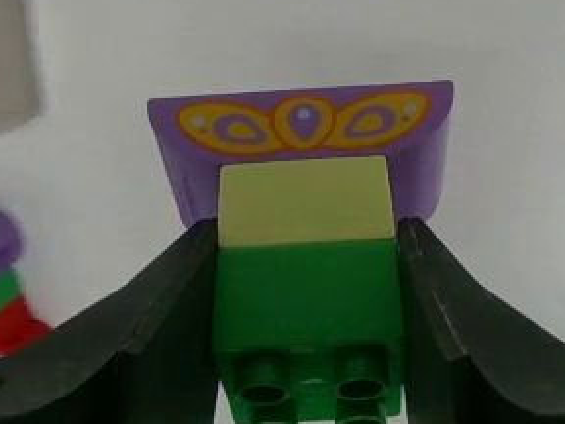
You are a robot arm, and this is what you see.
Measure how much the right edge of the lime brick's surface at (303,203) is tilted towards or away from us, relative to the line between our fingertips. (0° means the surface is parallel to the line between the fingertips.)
0°
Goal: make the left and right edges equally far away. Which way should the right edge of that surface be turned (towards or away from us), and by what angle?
turn it away from us by 4°
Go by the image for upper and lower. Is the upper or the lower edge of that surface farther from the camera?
upper
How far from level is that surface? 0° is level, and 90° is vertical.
60°
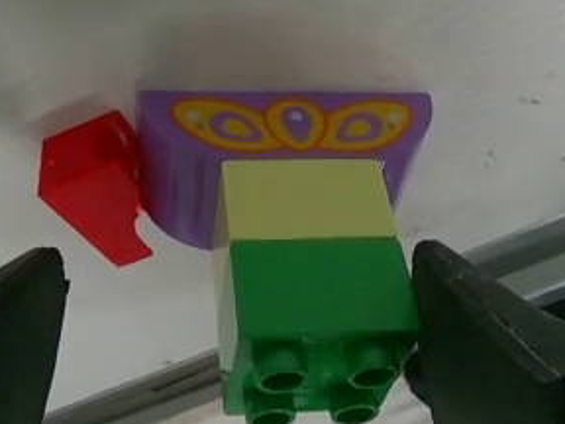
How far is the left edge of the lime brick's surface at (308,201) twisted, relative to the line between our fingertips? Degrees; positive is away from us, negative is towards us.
-6
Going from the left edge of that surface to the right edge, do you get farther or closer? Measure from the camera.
farther
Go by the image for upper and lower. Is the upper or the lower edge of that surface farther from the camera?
upper
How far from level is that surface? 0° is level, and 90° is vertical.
85°
